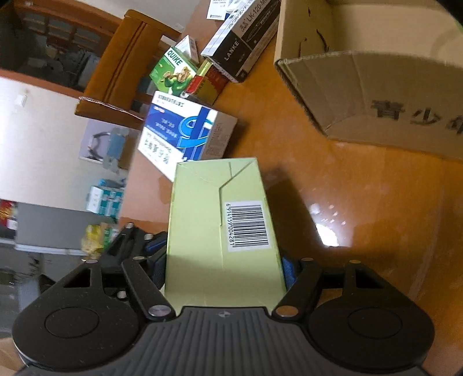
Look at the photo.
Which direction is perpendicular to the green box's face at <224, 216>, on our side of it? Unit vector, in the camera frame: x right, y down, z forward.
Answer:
[-0.03, -0.55, -0.83]
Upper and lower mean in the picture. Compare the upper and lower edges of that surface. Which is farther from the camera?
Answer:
the upper edge
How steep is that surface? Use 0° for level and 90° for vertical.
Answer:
40 degrees
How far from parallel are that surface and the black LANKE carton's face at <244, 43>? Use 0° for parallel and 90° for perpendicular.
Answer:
80 degrees
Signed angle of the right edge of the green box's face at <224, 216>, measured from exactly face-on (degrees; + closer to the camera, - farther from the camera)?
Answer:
4
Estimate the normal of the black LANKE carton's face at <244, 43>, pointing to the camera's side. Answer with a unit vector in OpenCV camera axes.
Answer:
[0.61, 0.53, -0.59]
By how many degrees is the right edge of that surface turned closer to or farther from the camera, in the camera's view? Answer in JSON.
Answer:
{"direction": "farther", "degrees": 41}
